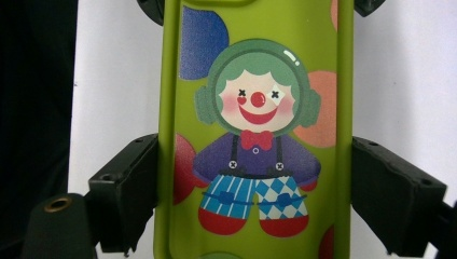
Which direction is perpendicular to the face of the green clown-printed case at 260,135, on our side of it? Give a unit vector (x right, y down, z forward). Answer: (-0.02, -0.04, -1.00)
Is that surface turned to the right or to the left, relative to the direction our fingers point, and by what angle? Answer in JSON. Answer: {"direction": "left", "degrees": 1}
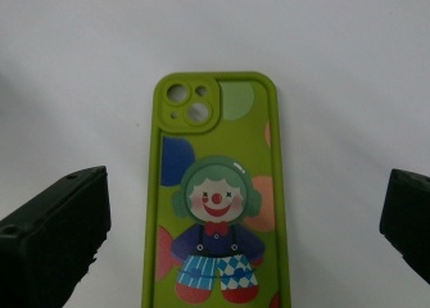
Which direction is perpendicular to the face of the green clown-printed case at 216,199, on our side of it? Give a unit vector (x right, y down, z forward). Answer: (-0.04, -0.27, -0.96)
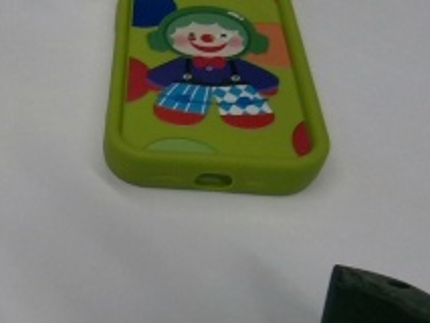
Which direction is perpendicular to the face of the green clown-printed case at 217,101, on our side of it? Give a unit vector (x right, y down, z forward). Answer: (0.20, -0.68, -0.71)
